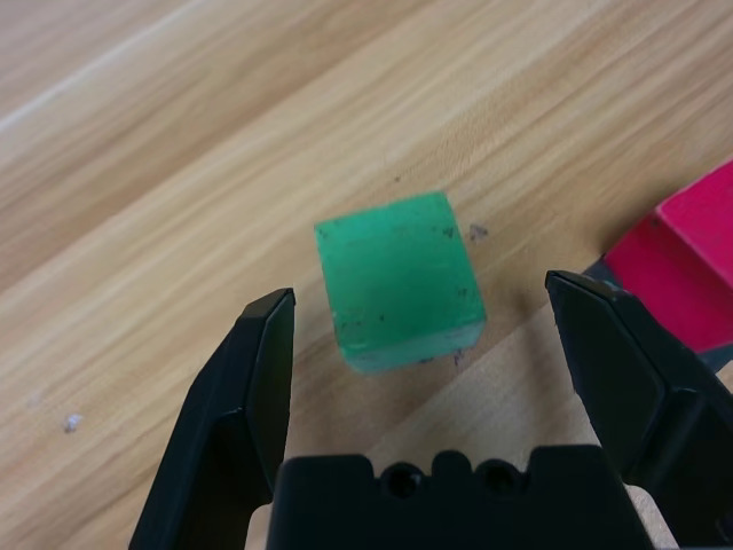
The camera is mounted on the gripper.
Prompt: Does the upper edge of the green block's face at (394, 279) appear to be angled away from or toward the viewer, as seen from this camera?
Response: away from the viewer

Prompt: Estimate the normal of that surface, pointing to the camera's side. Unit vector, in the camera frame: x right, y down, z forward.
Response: x=-0.12, y=-0.35, z=-0.93

